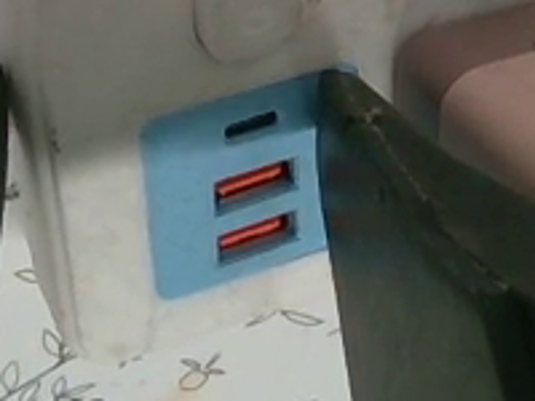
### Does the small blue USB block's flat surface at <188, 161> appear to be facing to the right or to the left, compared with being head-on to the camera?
right

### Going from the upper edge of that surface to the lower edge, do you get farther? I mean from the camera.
yep

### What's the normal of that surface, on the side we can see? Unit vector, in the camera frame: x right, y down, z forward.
[0.41, 0.58, -0.70]

